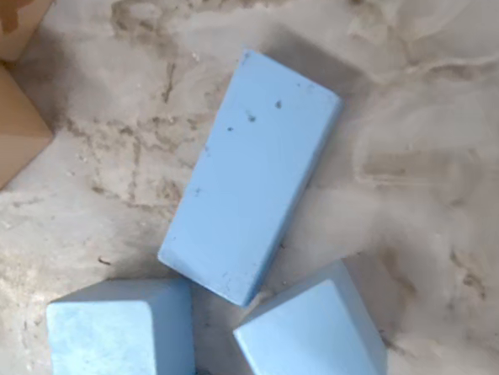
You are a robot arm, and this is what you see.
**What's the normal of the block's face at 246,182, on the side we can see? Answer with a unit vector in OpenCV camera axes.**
(-0.22, 0.03, -0.98)

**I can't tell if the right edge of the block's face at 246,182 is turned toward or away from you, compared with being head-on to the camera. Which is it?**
Toward

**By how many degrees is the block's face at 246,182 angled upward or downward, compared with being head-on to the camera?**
Down by 1°

